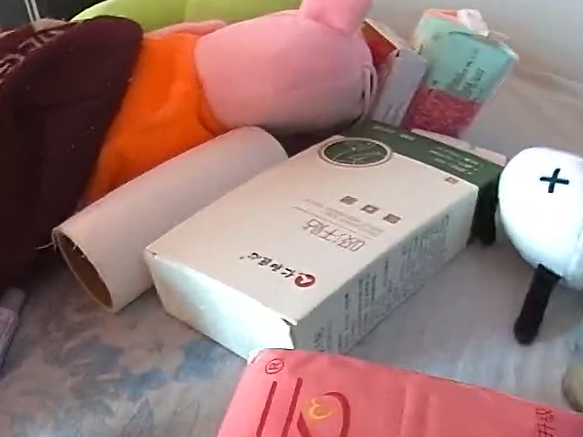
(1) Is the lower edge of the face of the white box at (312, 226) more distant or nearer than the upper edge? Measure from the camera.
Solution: Nearer.
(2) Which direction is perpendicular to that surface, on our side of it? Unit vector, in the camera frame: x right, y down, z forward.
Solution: (-0.08, -0.81, -0.58)
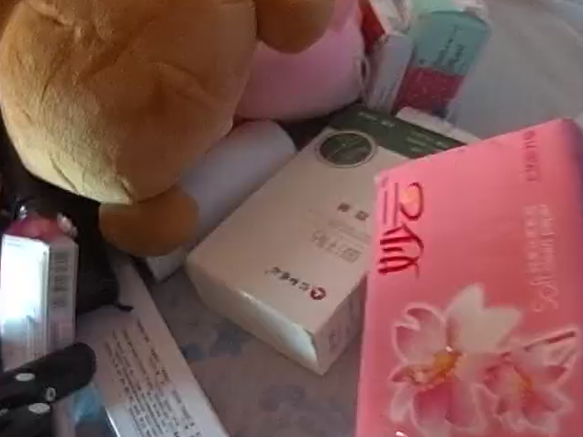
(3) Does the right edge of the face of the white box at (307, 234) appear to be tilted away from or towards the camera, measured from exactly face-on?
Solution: Towards the camera.
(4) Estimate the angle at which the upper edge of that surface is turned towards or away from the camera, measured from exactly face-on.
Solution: Away from the camera by 43 degrees.
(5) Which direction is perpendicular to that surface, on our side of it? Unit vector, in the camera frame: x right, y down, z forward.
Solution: (-0.14, -0.69, -0.71)
